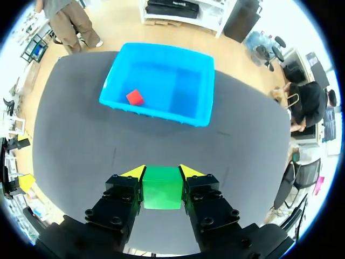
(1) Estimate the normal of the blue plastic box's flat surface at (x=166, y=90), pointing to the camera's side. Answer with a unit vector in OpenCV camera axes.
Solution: x=0.08, y=-0.06, z=-1.00
